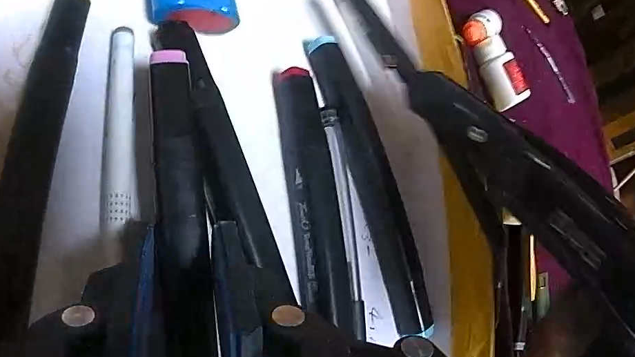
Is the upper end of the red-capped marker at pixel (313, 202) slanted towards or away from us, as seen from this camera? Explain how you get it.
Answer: Ends: upper (287, 68); lower (332, 336)
Axis, lower to upper (right, down, forward): x=-0.19, y=-0.95, z=0.27
Result: away from us
